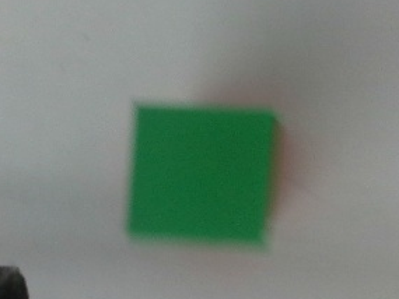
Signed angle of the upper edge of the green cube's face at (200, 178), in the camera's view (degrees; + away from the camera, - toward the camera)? -3
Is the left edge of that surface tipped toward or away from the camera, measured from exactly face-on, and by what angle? away by 5°
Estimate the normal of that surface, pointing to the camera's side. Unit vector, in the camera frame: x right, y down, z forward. [-0.09, 0.01, -1.00]
